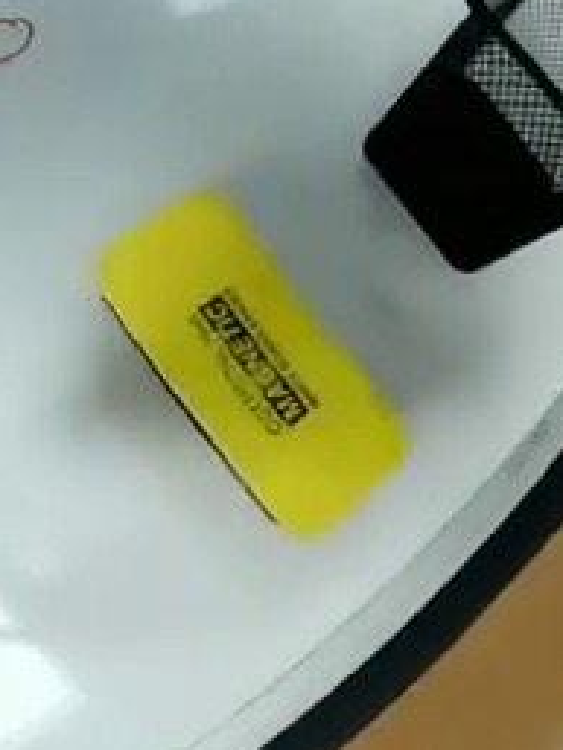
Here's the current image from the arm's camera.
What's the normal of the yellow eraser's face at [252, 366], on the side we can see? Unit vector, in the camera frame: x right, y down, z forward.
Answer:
(0.23, -0.11, -0.97)
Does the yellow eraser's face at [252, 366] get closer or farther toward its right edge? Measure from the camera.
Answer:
farther
